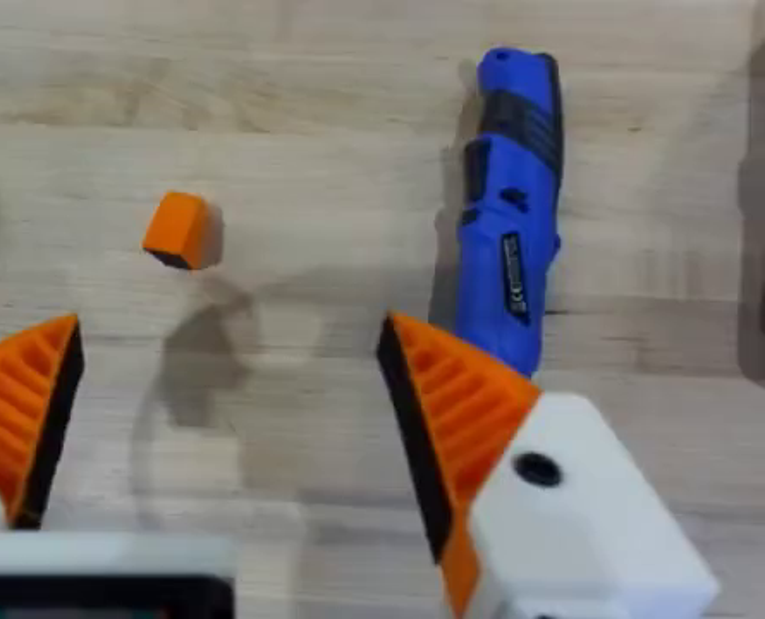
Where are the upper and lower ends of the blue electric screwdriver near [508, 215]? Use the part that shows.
[525, 46] and [493, 371]
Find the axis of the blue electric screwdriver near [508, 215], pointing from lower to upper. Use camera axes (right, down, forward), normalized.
(0.12, -0.99, 0.13)
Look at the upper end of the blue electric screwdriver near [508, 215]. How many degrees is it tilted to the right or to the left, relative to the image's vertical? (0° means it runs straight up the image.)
6 degrees to the right
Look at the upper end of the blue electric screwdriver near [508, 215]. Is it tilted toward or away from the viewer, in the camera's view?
away from the viewer
